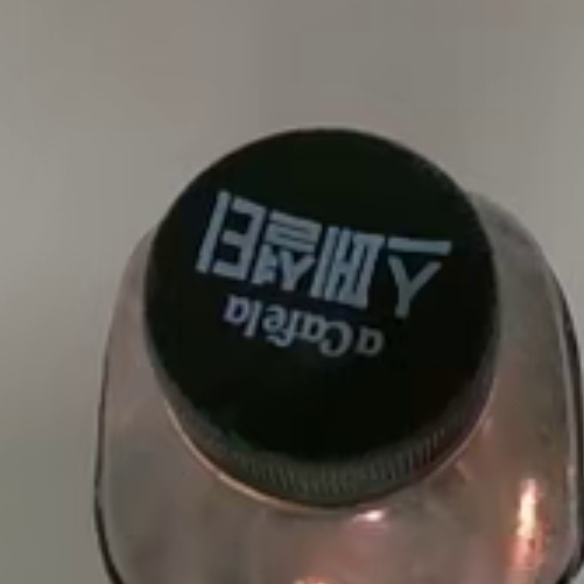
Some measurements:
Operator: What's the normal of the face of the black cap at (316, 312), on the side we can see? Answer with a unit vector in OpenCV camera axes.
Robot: [-0.06, -0.33, -0.94]
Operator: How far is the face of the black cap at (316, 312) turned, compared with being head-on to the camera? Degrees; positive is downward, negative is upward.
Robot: -18
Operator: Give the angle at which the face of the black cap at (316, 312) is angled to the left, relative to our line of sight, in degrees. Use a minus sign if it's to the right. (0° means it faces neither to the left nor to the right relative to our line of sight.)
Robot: 2
